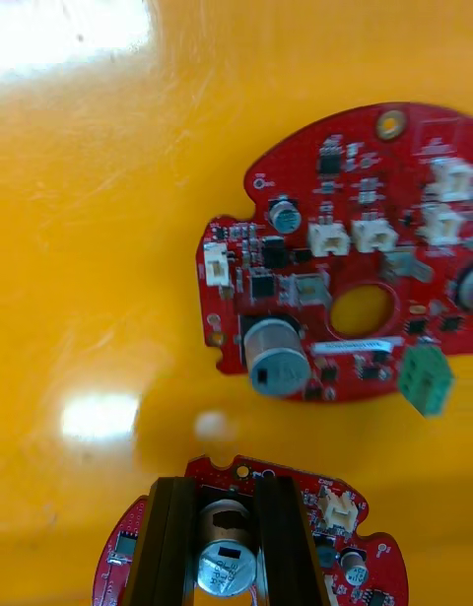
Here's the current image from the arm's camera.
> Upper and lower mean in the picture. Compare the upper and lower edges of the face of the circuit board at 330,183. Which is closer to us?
the upper edge
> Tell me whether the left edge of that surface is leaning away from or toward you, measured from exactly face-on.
toward me
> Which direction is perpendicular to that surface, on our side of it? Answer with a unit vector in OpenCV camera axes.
[0.07, 0.52, -0.85]
